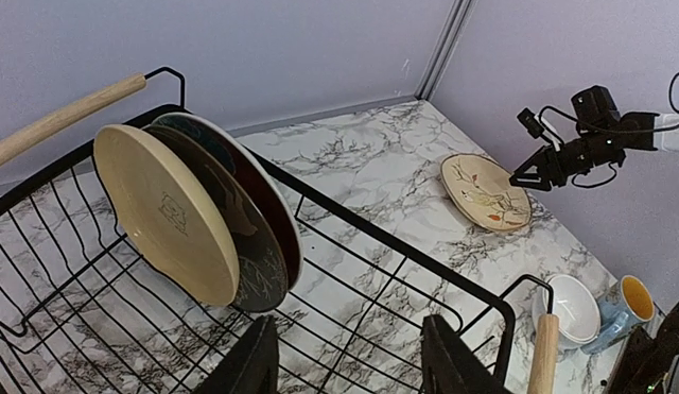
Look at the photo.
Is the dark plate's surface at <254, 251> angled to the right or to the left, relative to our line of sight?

left

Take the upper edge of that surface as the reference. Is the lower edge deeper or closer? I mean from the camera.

deeper

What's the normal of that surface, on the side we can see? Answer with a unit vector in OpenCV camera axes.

x=-0.34, y=0.58, z=-0.74

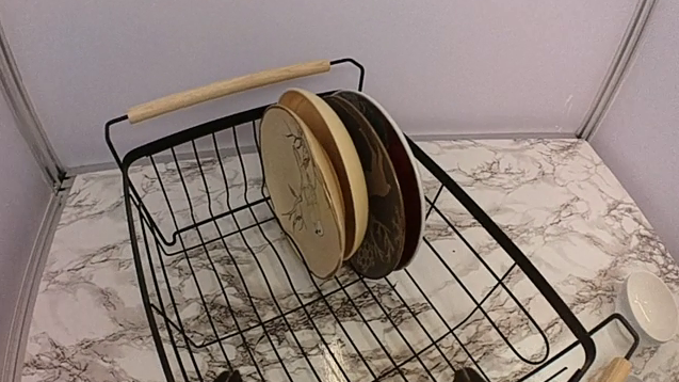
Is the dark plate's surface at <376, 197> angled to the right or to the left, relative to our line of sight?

left

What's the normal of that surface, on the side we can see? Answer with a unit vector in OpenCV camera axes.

x=-0.79, y=0.35, z=-0.49

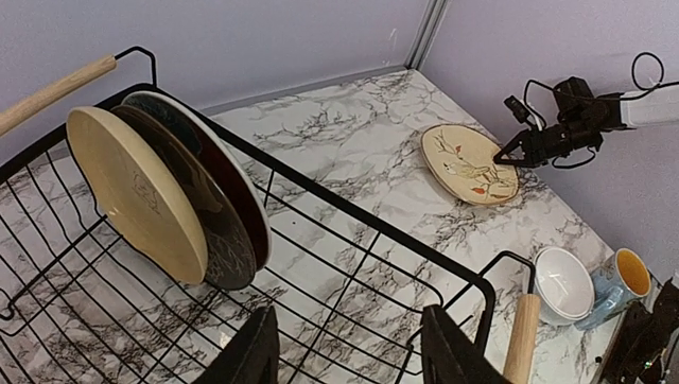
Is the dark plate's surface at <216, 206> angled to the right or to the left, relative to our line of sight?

left

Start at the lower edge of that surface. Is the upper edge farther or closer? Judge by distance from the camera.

closer

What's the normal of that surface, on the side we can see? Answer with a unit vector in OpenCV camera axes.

x=-0.44, y=0.59, z=-0.68

